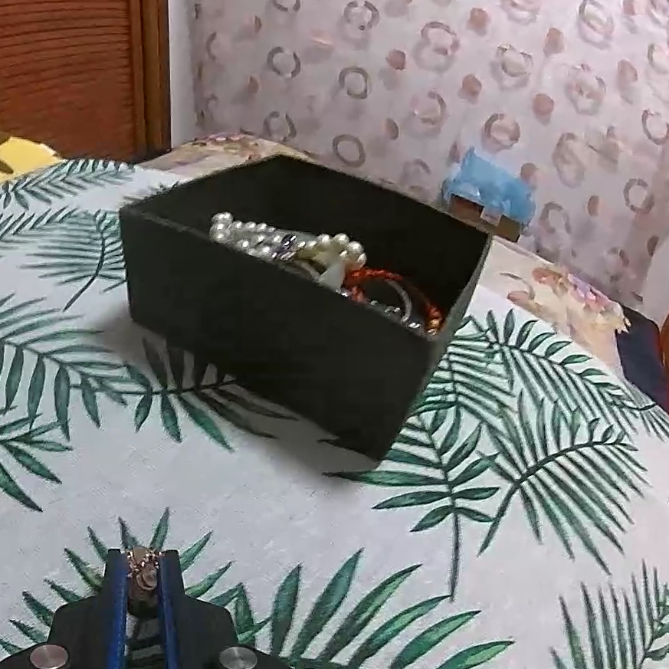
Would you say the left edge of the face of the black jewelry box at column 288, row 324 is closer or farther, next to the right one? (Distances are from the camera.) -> Farther
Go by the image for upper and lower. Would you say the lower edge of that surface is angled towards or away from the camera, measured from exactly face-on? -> Away from the camera
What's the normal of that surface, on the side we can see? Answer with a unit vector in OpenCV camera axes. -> (-0.44, 0.45, -0.78)
